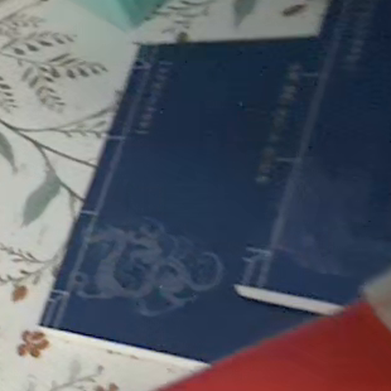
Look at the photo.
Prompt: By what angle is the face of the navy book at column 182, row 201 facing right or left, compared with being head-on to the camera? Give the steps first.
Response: Normal (right, down, forward): [-0.28, -0.55, -0.79]
Result: 20° left

